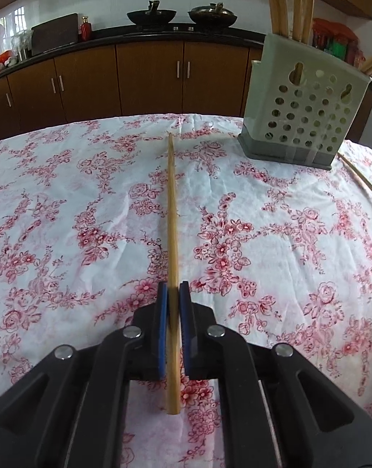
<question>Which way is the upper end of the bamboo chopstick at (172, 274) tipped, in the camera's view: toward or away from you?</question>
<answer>away</answer>
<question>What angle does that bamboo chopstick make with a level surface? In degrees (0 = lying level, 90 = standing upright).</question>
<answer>2°</answer>
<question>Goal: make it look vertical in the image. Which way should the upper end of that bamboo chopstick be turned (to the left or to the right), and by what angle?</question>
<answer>turn it 1° right</answer>
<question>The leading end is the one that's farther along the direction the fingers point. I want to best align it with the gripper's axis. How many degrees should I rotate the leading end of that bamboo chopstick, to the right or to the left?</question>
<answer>0°</answer>
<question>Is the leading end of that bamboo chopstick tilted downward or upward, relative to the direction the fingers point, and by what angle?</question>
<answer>35° up</answer>
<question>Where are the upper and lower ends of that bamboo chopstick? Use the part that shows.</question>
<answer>(171, 133) and (174, 414)</answer>
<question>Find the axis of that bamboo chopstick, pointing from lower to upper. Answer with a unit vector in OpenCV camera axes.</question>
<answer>x=-0.05, y=-0.77, z=0.63</answer>
